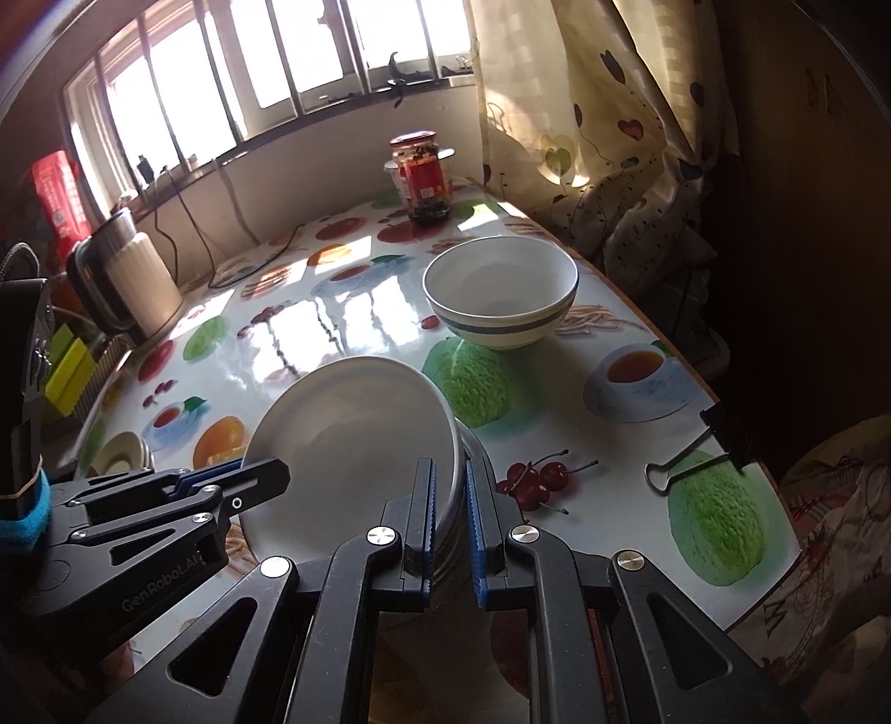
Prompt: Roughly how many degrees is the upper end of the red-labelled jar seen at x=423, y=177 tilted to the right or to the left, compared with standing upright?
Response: 0°.

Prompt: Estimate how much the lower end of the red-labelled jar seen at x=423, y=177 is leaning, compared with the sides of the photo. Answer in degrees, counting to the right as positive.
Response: 13

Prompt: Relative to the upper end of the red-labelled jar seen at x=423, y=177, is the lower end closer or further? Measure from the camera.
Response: Further.

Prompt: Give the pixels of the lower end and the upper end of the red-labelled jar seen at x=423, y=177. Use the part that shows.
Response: x=433, y=222 and x=413, y=132

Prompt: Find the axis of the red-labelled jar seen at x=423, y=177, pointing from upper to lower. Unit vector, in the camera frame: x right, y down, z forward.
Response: x=0.17, y=0.69, z=0.70

